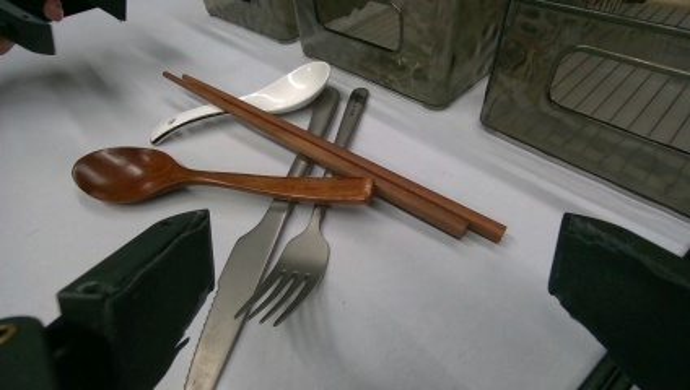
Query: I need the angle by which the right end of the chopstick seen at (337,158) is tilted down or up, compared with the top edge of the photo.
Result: down by 27°
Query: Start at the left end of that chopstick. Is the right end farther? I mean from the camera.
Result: nope
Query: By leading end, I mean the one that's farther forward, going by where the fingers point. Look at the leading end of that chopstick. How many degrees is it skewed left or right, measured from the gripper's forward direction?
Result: left by 53°
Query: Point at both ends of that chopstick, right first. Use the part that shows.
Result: (498,242) and (165,70)
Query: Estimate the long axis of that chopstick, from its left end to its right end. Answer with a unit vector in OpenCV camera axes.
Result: (0.77, 0.44, -0.46)
